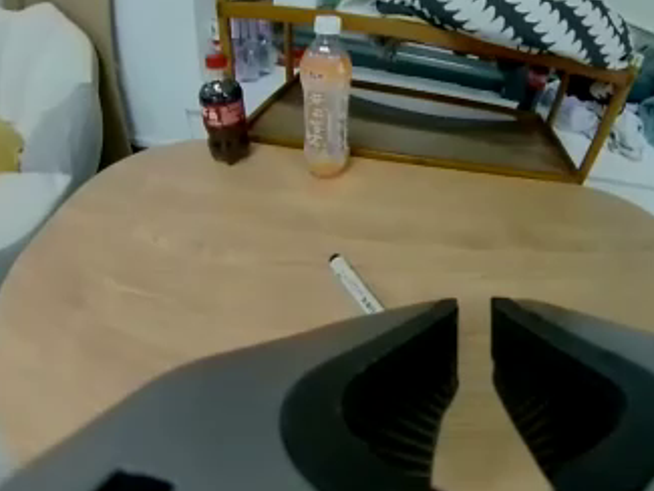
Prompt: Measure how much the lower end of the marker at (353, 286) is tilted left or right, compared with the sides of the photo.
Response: 39 degrees right

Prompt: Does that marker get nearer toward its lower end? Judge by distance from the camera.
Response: Yes

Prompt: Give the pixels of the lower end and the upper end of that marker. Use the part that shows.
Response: (378, 315) and (330, 256)

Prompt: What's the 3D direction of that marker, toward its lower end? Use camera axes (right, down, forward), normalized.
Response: [0.47, 0.63, -0.62]

